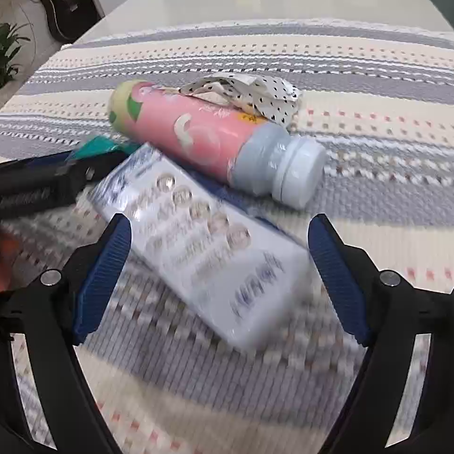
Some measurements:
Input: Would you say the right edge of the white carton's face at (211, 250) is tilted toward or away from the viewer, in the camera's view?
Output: toward the viewer
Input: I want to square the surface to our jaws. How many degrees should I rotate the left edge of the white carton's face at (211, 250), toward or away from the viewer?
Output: turn it 13 deg toward the viewer
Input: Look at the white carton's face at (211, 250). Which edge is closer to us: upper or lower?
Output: the lower edge
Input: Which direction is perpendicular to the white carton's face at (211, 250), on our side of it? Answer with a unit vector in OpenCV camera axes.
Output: (-0.21, -0.42, -0.88)
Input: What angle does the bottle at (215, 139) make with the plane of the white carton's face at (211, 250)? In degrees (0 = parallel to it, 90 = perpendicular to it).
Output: 5 deg
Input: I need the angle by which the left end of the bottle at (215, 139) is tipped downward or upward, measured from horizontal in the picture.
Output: 24 deg upward
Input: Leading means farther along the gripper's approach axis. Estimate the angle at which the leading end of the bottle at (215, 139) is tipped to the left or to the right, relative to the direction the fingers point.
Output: 56 deg to the left
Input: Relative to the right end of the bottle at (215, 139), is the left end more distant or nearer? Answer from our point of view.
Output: more distant
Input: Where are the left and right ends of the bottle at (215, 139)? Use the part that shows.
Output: (112, 92) and (318, 185)
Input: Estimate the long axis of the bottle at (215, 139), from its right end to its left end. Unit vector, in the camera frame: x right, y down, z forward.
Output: (-0.81, -0.48, 0.33)
